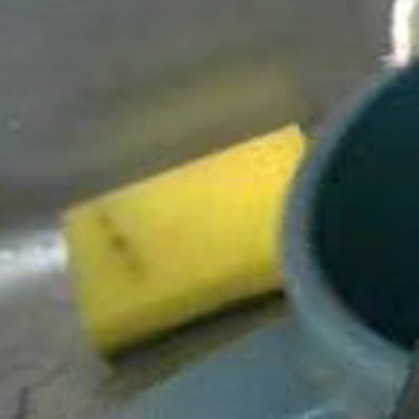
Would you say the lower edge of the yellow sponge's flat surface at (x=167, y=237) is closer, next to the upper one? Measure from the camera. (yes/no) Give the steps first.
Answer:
Normal (right, down, forward): [-0.27, -0.52, -0.81]
Result: yes
